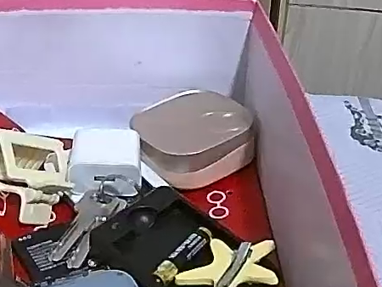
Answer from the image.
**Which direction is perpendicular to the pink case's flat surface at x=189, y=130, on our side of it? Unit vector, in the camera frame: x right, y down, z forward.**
(-0.11, -0.82, -0.57)

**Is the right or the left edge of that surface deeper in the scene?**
left

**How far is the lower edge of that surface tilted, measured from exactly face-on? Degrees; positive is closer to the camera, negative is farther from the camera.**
57

